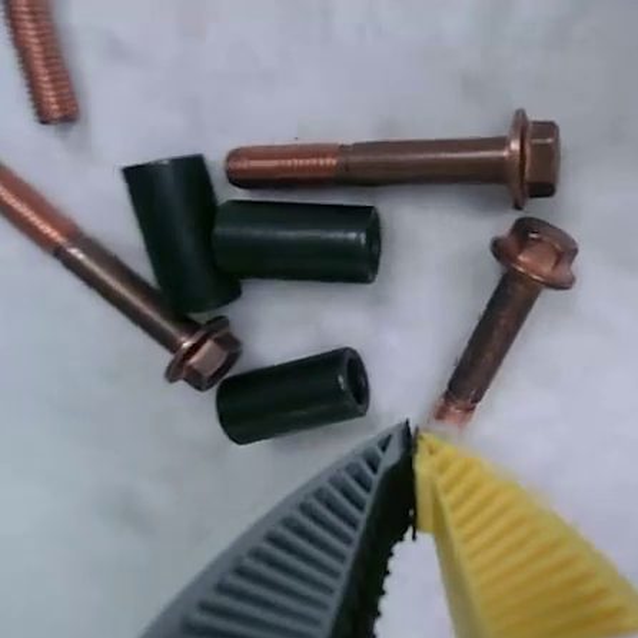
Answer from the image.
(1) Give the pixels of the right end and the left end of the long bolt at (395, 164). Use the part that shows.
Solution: (560, 159) and (224, 168)
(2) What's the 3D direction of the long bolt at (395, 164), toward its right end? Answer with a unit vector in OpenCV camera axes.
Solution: x=0.91, y=0.03, z=-0.42
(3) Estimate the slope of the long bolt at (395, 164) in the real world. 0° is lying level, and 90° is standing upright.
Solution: 9 deg
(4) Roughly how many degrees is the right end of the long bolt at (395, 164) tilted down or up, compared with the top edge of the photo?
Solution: 2 deg up
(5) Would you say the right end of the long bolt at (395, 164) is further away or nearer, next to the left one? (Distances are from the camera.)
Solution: Nearer
